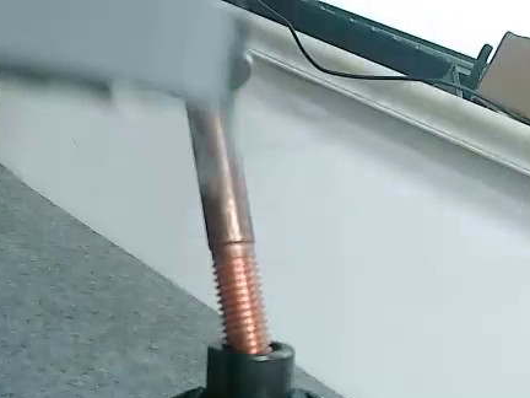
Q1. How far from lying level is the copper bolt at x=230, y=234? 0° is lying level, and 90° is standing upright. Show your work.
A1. Ends: lower x=250, y=355; upper x=208, y=104
Axis, upper to lower (right, down, forward): [0.16, 0.96, -0.23]
Up: [0.39, -0.91, -0.18]
Result: 50 degrees.

